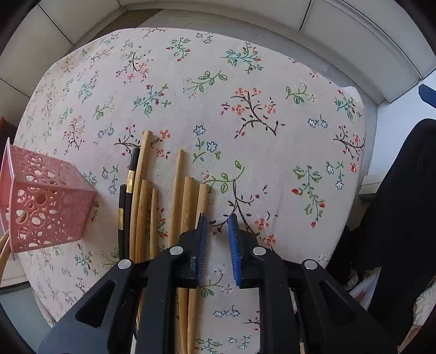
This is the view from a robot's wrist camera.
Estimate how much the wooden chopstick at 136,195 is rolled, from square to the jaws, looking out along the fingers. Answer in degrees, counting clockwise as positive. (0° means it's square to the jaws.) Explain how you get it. Ends: upper 150,130; lower 131,260
Axis, lower to upper (right, down, forward): (0.13, -0.98, 0.15)
Fingers: (-0.01, -0.26, 0.97)
Result: 8
